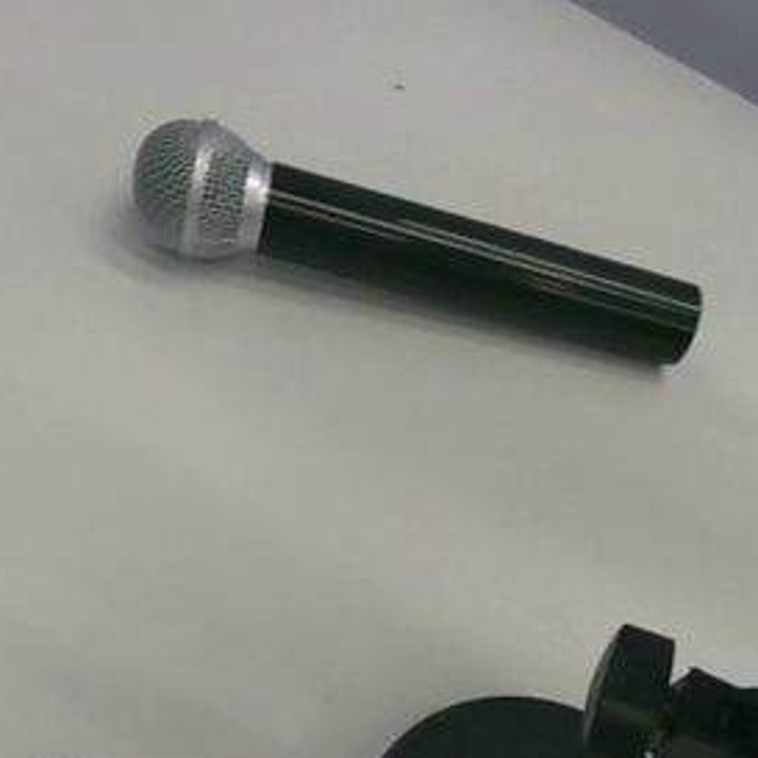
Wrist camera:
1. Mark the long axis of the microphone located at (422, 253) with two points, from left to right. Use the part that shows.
(134, 168) and (693, 335)
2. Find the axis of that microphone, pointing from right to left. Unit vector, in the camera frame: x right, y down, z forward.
[-0.96, -0.24, -0.15]
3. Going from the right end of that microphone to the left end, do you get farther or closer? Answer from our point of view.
closer
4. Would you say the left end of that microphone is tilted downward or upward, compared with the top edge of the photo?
upward
